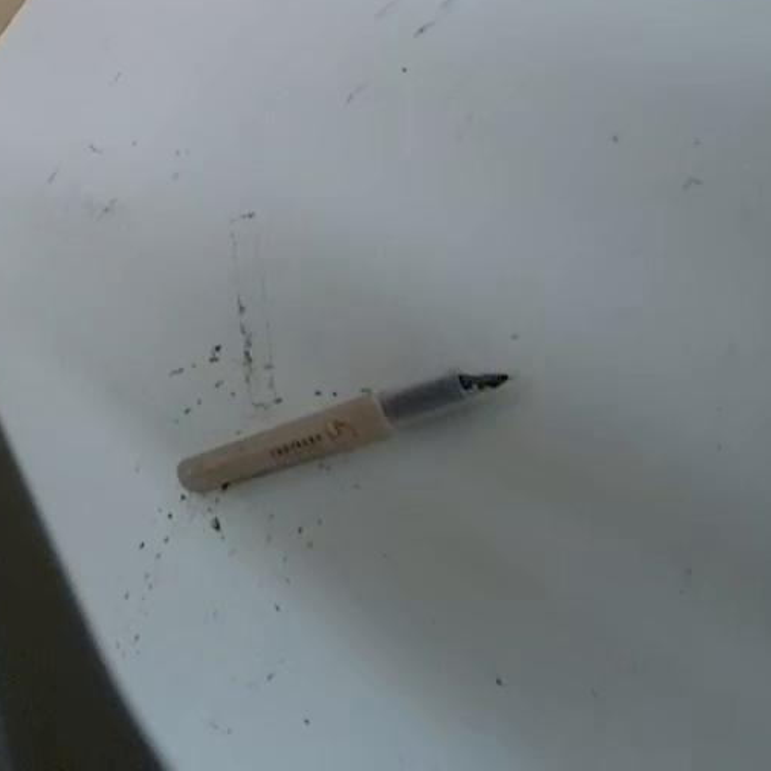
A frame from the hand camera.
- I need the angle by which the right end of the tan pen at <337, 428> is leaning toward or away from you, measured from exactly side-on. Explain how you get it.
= Ends: right <505, 372>; left <179, 481>
Axis, left to right (right, down, forward): [0.88, -0.37, -0.30]
Result: toward by 21 degrees
